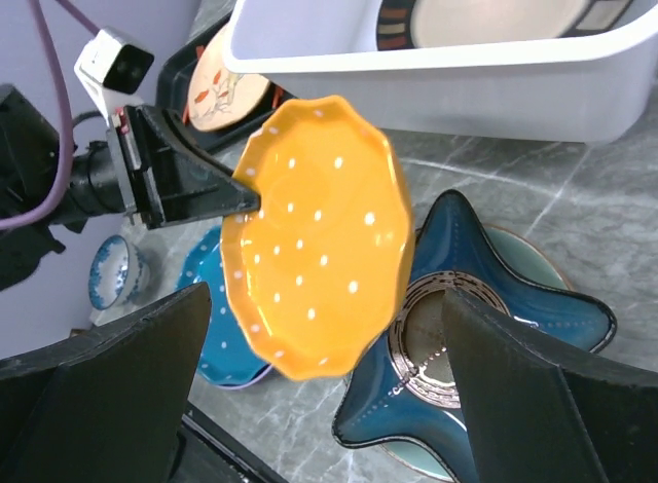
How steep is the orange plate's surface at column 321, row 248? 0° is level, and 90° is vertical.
15°
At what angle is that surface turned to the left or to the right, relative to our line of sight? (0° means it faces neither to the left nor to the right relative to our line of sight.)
to the left by 47°
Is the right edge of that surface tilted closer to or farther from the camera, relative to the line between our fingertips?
closer to the camera
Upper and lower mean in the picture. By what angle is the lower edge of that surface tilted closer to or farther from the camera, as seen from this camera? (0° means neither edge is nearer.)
closer to the camera by 2°
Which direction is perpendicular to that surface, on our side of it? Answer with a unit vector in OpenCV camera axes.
[-0.72, -0.04, -0.70]
